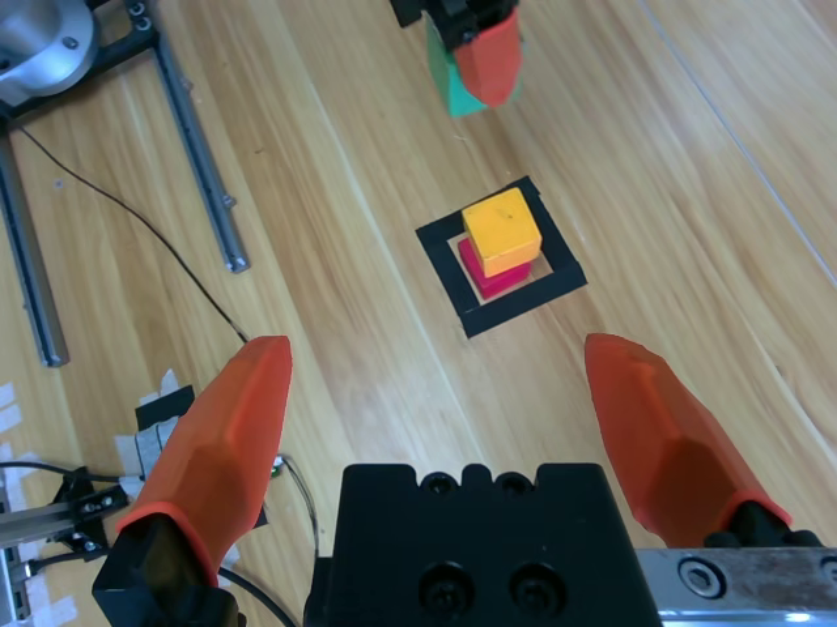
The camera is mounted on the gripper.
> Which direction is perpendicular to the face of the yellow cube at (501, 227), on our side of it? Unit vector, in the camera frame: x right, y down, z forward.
x=-0.16, y=-0.22, z=-0.96
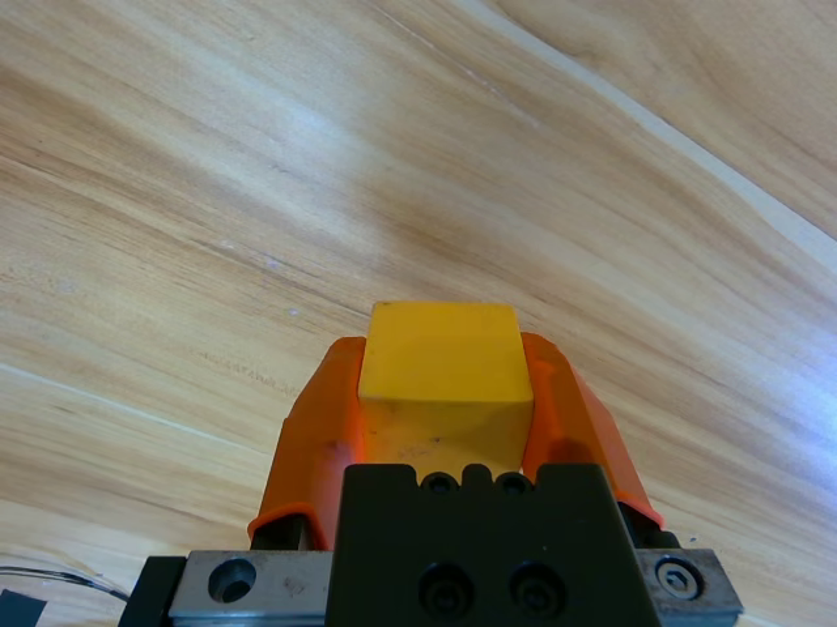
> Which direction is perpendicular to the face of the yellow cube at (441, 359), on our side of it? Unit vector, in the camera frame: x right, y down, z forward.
x=-0.03, y=-0.75, z=-0.66
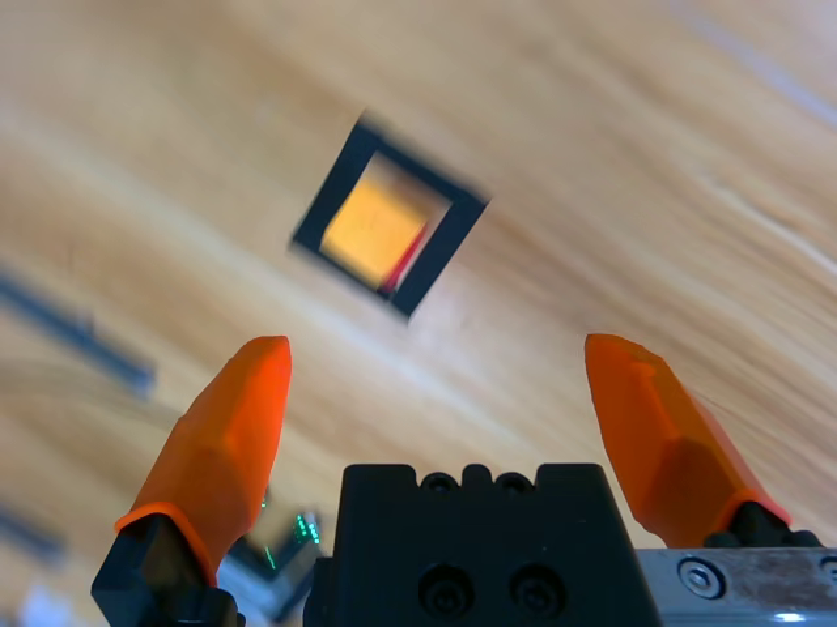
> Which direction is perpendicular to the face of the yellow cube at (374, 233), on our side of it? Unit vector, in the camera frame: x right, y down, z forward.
x=-0.10, y=0.17, z=-0.98
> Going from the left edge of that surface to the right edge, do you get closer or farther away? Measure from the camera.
closer
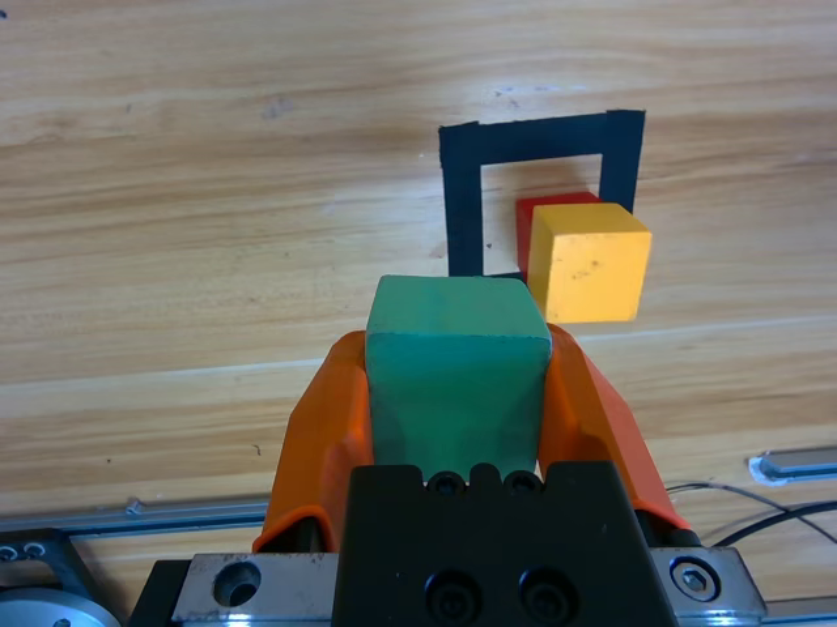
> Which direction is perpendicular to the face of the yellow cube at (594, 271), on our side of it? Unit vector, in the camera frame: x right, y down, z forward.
x=0.01, y=0.47, z=-0.88
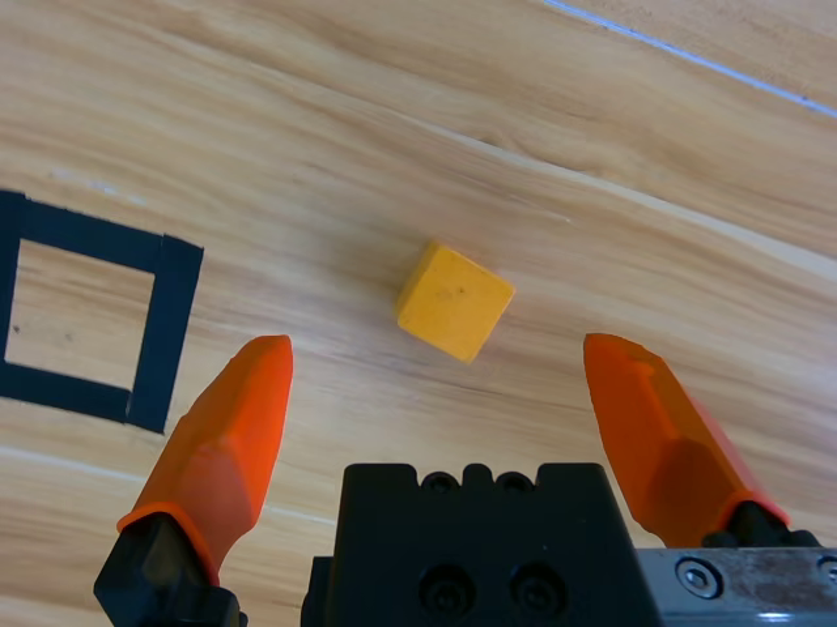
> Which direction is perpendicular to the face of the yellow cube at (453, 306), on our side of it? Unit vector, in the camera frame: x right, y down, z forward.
x=0.10, y=0.22, z=-0.97
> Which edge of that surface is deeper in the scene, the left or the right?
right
